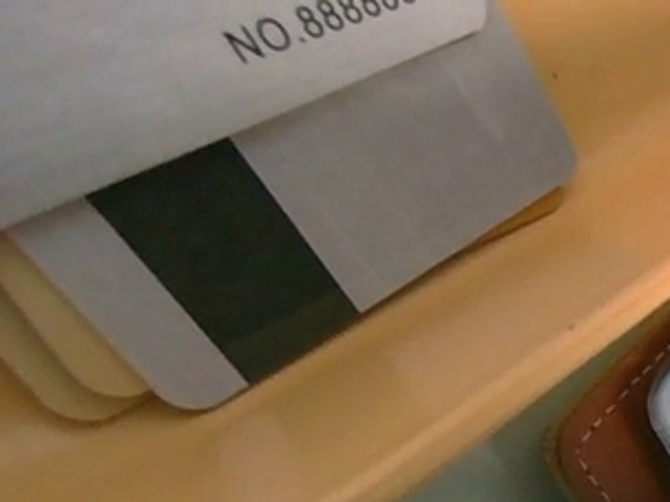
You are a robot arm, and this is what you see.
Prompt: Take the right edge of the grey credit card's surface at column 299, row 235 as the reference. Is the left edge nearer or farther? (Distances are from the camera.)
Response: nearer

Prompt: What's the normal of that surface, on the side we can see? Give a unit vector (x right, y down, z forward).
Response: x=0.48, y=-0.14, z=-0.87

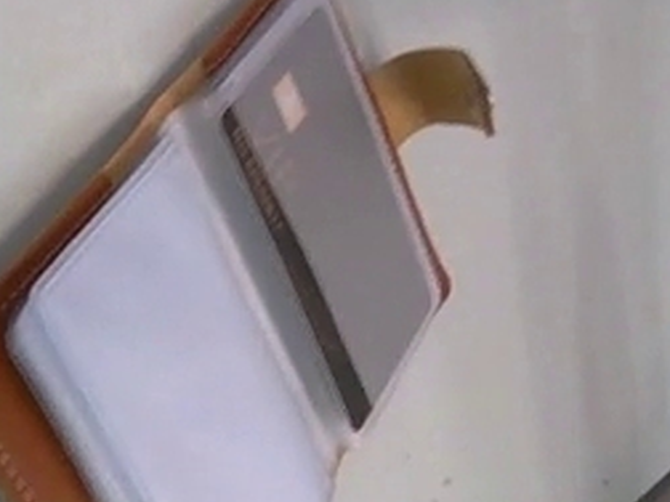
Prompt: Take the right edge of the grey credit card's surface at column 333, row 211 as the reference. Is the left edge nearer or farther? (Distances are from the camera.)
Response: nearer

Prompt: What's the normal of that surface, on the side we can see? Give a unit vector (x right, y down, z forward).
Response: x=0.86, y=-0.10, z=-0.50

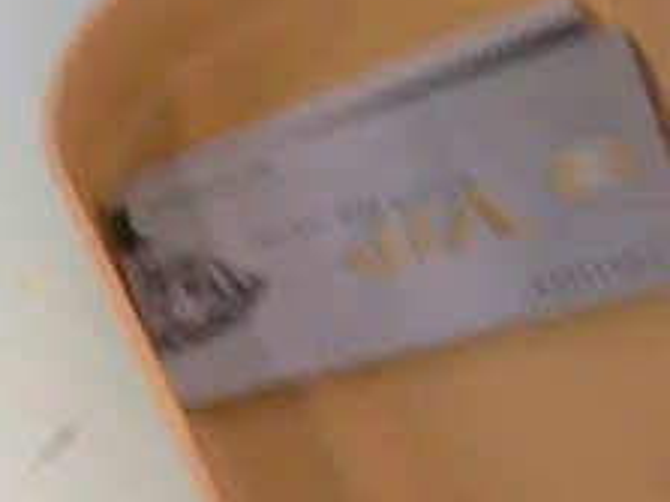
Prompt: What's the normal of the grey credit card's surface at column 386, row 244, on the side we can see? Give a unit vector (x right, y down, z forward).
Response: x=-0.02, y=-0.44, z=-0.90

